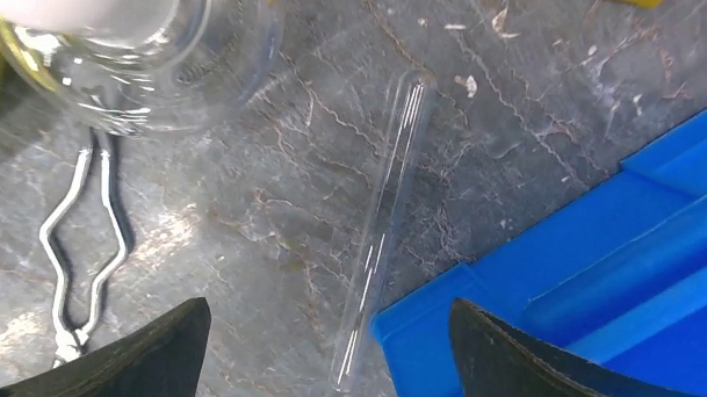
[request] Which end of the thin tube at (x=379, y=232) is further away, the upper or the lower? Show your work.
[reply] Ends: upper (x=419, y=68); lower (x=340, y=391)
Axis, lower to upper (right, down, forward): [0.20, -0.94, -0.27]
Result: The lower end.
